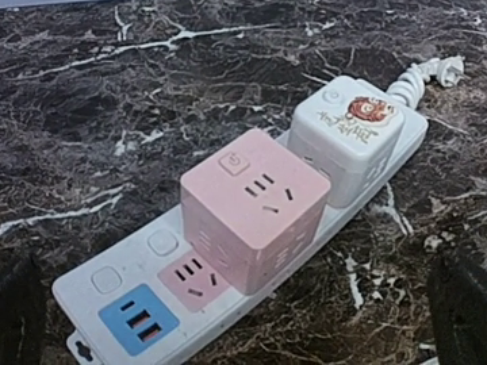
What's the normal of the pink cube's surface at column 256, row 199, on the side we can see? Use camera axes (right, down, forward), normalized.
(0.06, -0.58, -0.81)

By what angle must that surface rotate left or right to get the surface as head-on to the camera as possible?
turn it 6° left

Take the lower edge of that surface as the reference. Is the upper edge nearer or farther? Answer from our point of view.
farther

